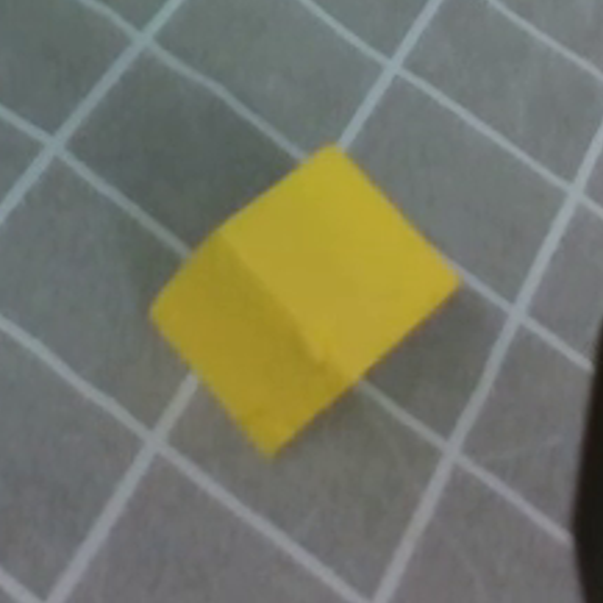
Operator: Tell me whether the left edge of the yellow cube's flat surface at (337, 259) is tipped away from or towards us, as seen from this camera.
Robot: Towards us.
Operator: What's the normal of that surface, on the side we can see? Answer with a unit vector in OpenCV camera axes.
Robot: [0.43, -0.43, -0.80]
